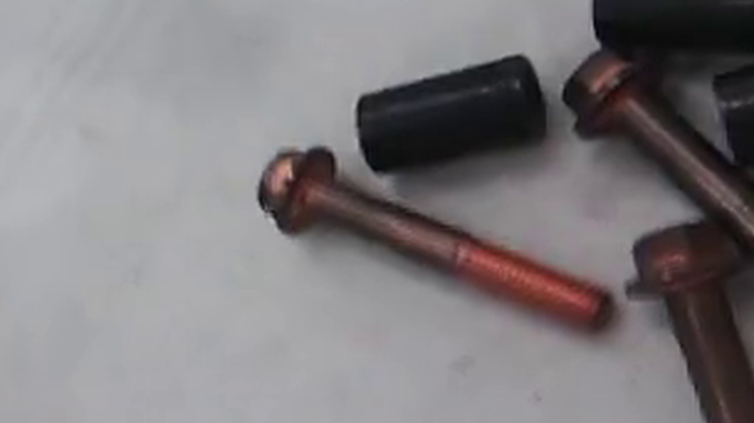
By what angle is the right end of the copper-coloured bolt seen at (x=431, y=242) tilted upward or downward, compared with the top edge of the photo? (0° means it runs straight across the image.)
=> 24° downward.
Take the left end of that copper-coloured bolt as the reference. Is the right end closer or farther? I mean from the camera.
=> Closer.
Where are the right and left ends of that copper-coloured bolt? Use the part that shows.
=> (x=608, y=319) and (x=265, y=169)
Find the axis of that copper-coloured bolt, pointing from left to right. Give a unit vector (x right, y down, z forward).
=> x=0.81, y=0.36, z=-0.46
